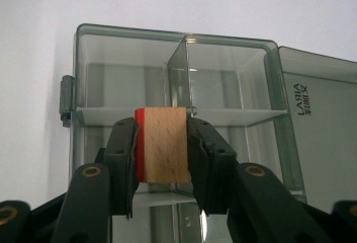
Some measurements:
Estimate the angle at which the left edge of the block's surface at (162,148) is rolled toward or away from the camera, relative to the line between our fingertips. Away by 1°
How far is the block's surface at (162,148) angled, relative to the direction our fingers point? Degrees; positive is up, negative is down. 32
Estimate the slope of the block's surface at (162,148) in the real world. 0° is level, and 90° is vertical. 11°
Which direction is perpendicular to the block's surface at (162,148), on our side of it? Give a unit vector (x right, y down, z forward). (0.15, -0.24, -0.96)
